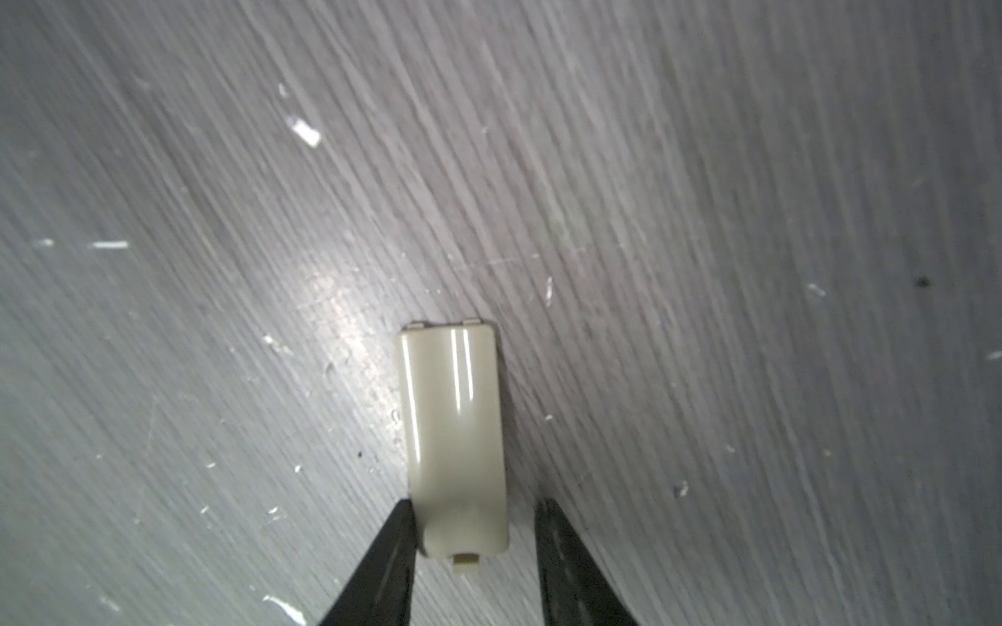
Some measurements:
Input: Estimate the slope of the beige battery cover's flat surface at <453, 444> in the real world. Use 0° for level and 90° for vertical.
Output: 8 deg
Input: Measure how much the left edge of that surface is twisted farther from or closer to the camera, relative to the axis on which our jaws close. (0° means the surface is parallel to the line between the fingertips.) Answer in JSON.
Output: {"direction": "farther", "degrees": 5}
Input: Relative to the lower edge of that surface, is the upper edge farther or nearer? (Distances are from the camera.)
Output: nearer
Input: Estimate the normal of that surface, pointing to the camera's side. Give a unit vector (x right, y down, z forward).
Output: x=0.00, y=0.13, z=-0.99
